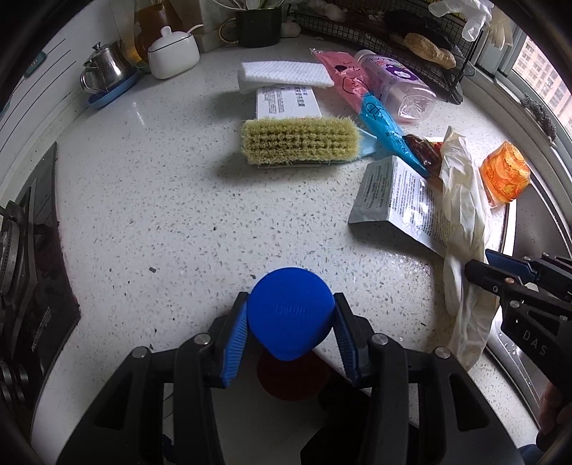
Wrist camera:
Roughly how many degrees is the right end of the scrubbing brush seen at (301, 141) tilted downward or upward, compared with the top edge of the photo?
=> 3° up.
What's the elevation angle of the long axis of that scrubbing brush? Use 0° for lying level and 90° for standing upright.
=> 1°.
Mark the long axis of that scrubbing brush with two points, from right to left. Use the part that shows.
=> (360, 140) and (241, 146)
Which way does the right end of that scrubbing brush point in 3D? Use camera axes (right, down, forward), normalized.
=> x=0.99, y=-0.11, z=0.07
